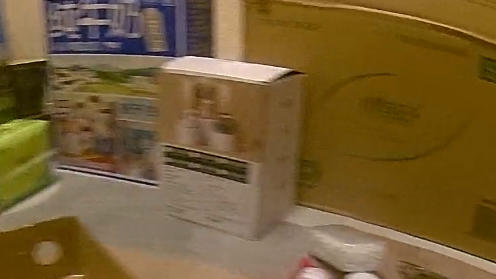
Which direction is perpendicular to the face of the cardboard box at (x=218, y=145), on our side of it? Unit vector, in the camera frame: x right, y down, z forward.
(-0.40, 0.21, -0.89)
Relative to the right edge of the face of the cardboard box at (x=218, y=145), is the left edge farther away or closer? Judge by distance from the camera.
Farther away
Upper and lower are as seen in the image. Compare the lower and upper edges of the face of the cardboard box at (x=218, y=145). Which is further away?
Lower
